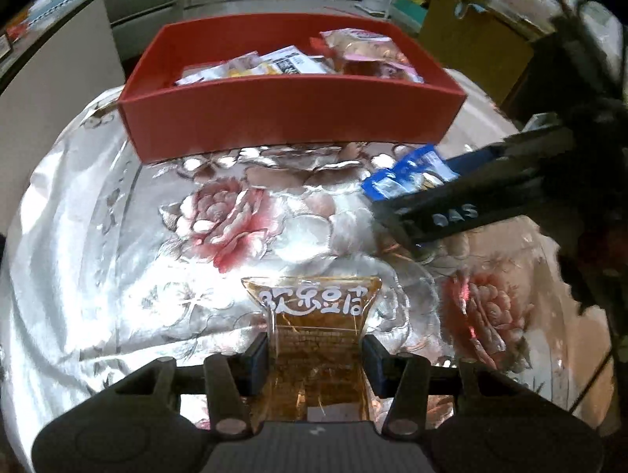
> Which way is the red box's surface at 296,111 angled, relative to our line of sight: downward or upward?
Down.
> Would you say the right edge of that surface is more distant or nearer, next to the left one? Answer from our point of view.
More distant.
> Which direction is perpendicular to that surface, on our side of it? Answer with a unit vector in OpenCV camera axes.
(0.19, 0.86, -0.47)
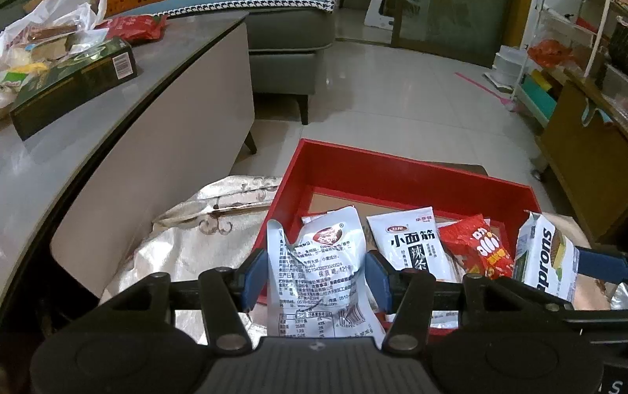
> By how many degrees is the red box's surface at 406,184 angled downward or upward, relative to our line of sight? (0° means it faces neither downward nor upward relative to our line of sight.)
Down by 41°.
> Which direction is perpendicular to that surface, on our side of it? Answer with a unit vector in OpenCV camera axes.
(-0.22, 0.69, -0.69)
